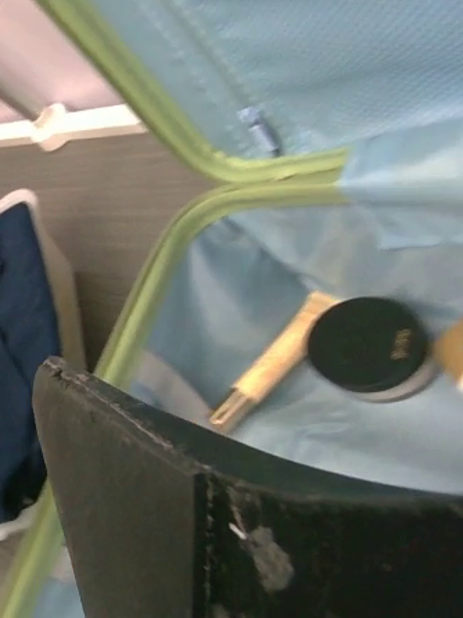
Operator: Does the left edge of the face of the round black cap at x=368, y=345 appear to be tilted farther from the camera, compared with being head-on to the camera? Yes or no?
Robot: Yes.
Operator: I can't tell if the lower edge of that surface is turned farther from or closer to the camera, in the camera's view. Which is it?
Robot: Closer.
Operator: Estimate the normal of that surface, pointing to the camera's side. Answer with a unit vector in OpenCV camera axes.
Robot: (-0.47, -0.41, -0.78)
